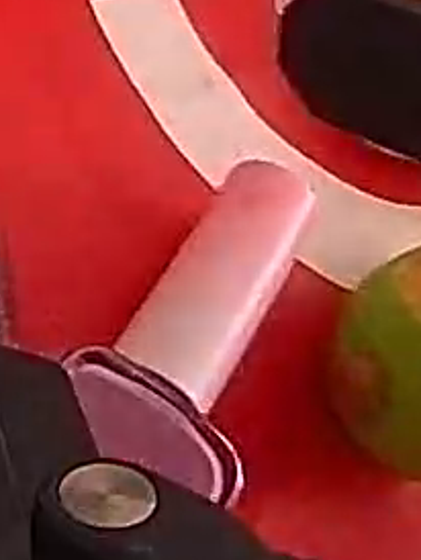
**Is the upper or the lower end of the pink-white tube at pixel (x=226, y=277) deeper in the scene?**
the upper end

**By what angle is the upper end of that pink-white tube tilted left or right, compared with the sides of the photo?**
right by 30°

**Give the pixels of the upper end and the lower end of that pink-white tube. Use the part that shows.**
(x=289, y=166) and (x=160, y=386)

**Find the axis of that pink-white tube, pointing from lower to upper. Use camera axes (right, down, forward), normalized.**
x=0.44, y=-0.74, z=0.51

